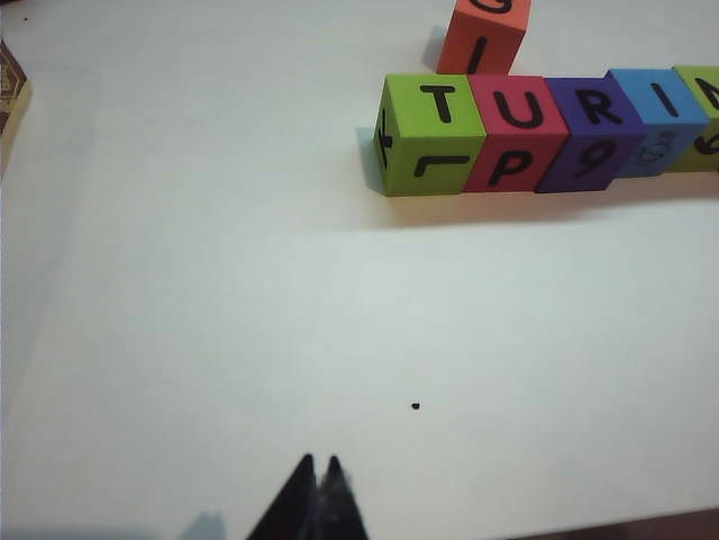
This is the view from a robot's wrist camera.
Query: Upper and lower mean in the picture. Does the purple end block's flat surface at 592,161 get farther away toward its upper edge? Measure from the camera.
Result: No
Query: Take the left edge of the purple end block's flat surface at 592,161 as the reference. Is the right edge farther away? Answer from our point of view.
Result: Yes
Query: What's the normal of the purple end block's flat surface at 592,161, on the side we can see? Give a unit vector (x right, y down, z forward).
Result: x=0.15, y=0.83, z=-0.53
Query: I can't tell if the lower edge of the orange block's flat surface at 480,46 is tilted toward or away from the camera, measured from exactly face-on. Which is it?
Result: Away
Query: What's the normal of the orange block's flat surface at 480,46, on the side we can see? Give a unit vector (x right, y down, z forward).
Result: x=-0.27, y=0.80, z=-0.54
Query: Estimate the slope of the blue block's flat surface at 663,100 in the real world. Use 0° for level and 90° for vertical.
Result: 0 degrees
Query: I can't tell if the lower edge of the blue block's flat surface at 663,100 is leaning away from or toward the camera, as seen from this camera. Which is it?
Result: Toward
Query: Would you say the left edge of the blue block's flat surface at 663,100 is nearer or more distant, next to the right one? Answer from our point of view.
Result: Nearer
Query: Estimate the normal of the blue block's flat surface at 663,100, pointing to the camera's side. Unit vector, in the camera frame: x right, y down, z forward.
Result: x=0.11, y=-0.52, z=-0.85
